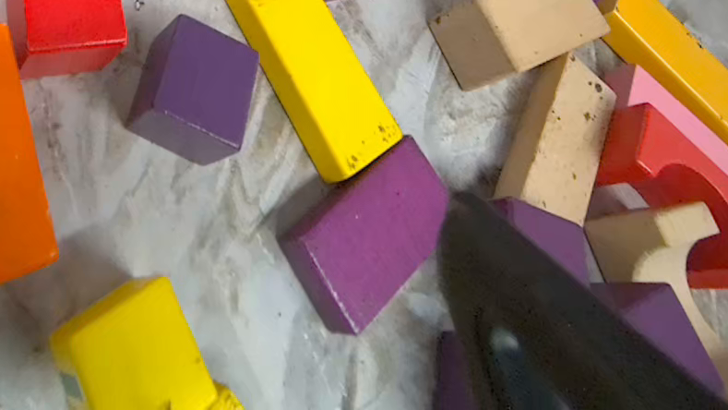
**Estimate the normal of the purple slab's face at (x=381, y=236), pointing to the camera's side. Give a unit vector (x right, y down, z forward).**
[0.55, -0.14, -0.83]

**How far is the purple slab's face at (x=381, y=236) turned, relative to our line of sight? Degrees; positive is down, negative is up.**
-8

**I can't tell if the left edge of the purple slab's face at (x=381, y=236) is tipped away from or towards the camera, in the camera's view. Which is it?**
Towards the camera.

